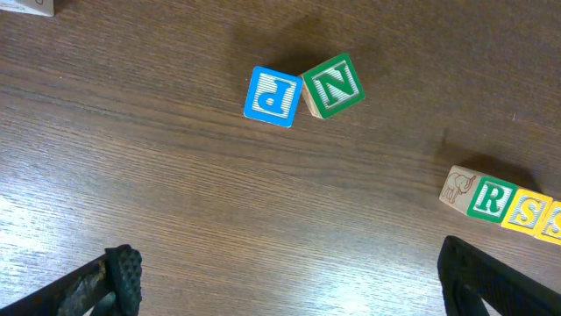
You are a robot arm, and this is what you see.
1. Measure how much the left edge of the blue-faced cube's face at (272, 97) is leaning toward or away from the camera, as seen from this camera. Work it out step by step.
Normal (right, down, forward): (0.10, 0.21, -0.97)
Result: toward by 4 degrees
